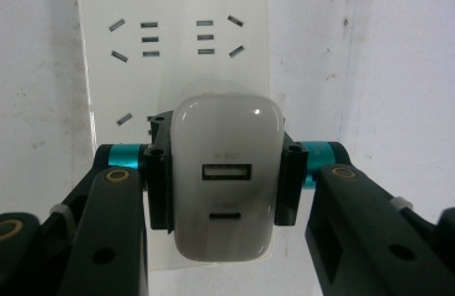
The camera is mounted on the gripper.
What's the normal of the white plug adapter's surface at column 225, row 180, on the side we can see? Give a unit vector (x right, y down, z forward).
[0.10, 0.28, -0.96]

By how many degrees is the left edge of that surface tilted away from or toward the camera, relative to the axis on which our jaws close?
1 degree away.

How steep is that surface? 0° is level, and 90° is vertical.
11 degrees.

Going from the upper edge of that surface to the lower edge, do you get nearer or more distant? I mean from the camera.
More distant.

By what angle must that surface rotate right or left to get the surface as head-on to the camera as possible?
Turn it 6 degrees left.

